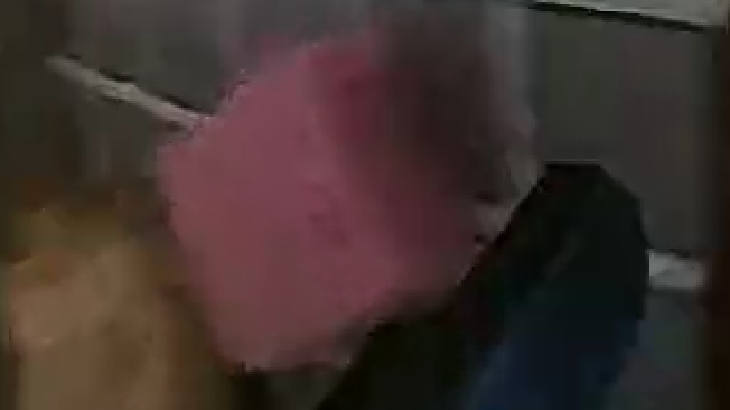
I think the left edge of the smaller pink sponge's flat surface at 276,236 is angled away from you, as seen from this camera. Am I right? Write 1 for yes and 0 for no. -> 1
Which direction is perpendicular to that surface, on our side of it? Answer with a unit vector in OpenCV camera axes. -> x=-0.78, y=0.27, z=-0.56
